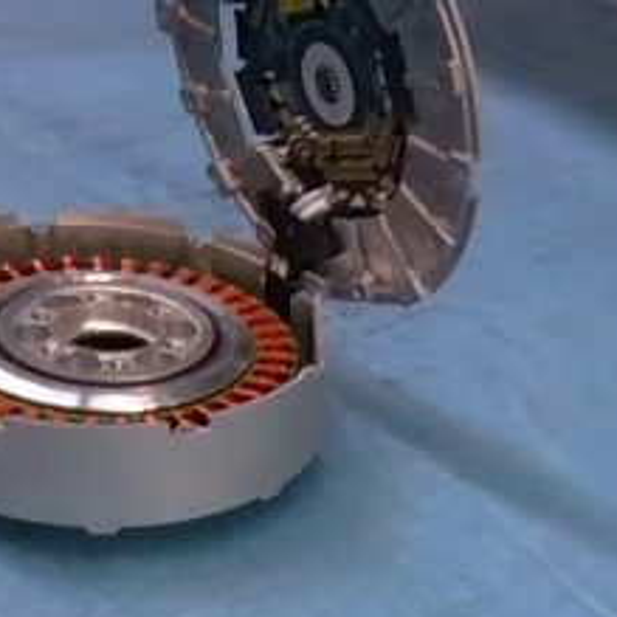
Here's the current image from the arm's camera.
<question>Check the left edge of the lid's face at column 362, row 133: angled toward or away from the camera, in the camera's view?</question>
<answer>away from the camera</answer>
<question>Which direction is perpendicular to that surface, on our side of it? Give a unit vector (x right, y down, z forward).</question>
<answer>x=-0.65, y=0.17, z=-0.74</answer>
